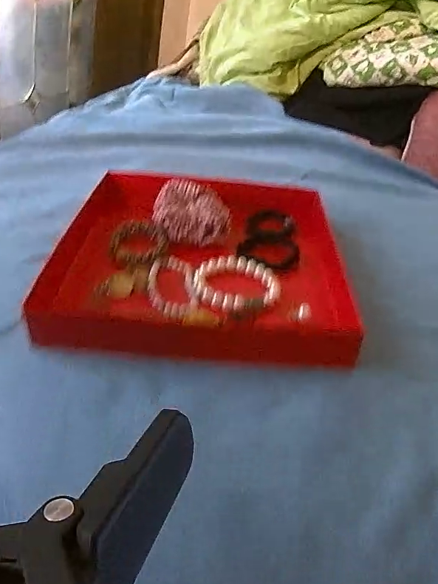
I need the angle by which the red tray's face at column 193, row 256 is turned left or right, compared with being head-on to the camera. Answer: right by 2°
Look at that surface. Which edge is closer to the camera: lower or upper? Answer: lower
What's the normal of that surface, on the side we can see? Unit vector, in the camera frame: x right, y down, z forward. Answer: (0.05, -0.79, -0.61)
